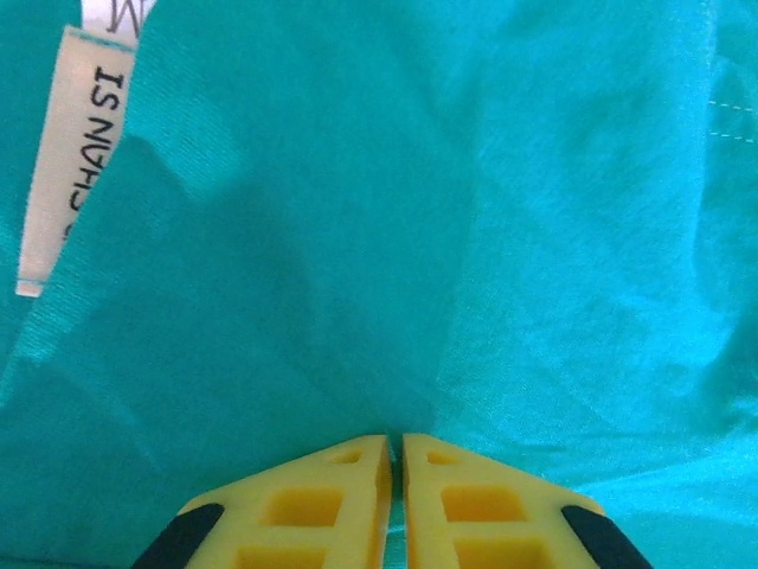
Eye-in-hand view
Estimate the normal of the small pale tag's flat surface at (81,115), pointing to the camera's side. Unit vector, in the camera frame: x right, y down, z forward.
(0.31, 0.16, -0.94)

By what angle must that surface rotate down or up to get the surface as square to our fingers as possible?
turn it 15° down

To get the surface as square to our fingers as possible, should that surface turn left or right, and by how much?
turn it 20° left

